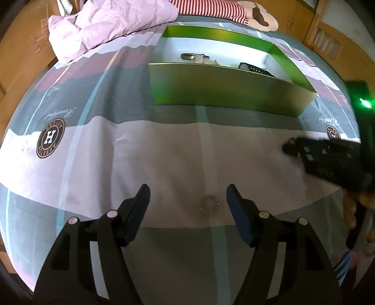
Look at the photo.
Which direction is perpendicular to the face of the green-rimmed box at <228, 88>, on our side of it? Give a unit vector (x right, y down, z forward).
x=0.01, y=0.91, z=-0.42
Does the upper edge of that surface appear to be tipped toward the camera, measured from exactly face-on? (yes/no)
Yes.
